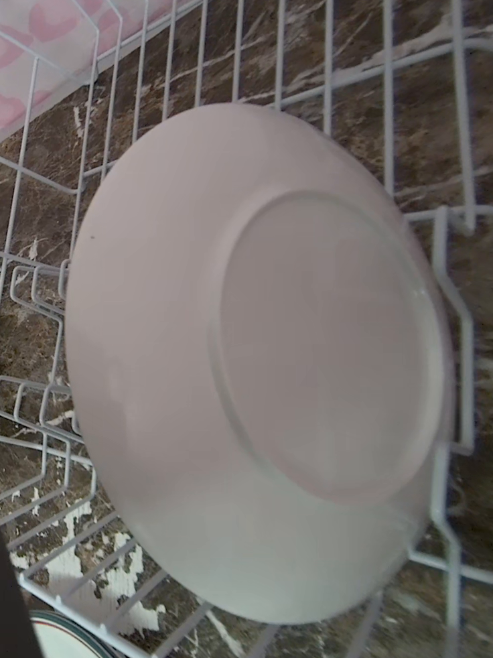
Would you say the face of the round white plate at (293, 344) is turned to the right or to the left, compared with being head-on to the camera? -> right
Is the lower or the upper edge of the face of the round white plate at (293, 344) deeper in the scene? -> upper
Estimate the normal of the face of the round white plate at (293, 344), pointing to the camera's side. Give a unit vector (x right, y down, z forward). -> x=0.72, y=-0.15, z=-0.68
